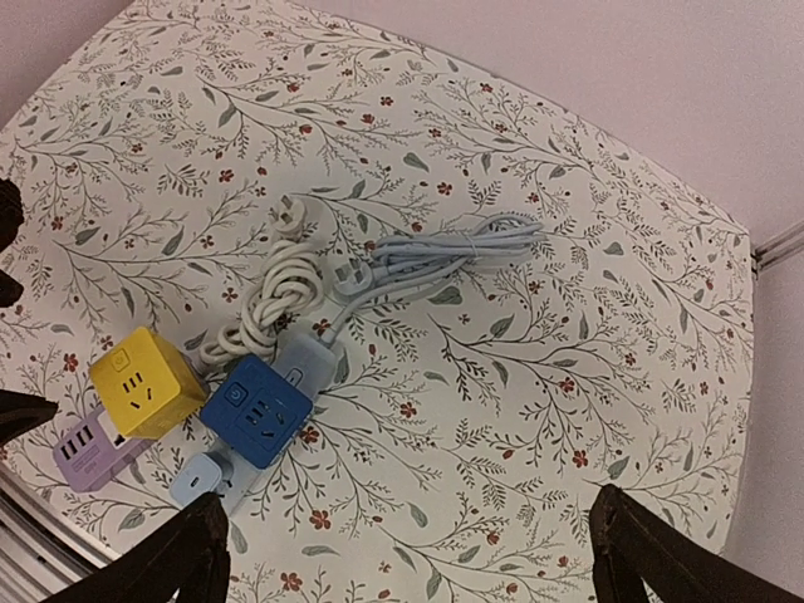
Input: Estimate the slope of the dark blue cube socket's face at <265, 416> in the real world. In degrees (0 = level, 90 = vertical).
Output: 2 degrees
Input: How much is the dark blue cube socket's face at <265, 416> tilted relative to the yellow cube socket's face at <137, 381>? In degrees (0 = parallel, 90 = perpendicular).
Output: 3 degrees
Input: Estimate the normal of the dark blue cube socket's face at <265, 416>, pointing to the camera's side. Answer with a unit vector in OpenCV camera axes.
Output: [0.19, -0.31, -0.93]
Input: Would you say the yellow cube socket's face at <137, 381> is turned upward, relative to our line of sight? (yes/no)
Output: yes
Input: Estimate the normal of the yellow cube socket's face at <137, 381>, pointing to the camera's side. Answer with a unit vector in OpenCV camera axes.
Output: [0.14, -0.32, -0.94]
